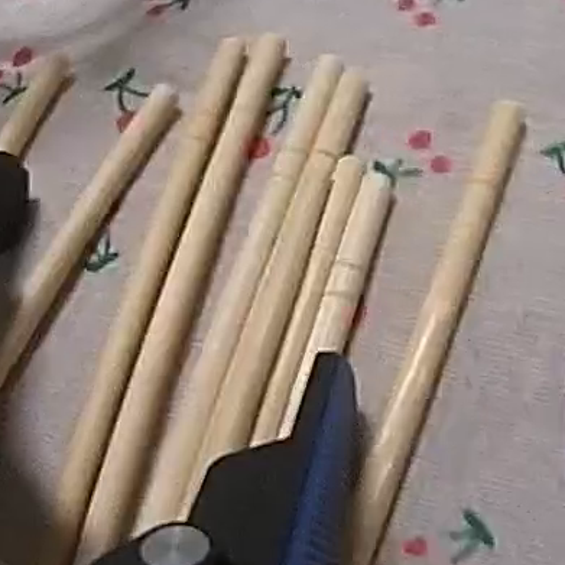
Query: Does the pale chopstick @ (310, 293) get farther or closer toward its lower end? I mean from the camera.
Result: Closer
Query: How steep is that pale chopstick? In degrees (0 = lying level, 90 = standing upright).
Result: 3 degrees
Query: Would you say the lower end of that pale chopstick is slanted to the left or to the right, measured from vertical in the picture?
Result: Left
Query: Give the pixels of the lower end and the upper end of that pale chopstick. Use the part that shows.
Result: (268, 430) and (355, 155)
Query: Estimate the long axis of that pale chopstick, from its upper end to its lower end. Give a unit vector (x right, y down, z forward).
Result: (-0.30, 0.87, -0.40)
